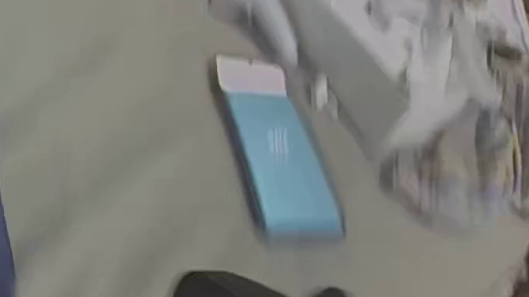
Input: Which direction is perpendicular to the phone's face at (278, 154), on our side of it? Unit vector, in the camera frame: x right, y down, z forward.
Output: [0.47, -0.65, -0.59]
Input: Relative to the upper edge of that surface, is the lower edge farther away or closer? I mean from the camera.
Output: Closer.
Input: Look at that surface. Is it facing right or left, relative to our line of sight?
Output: Right.
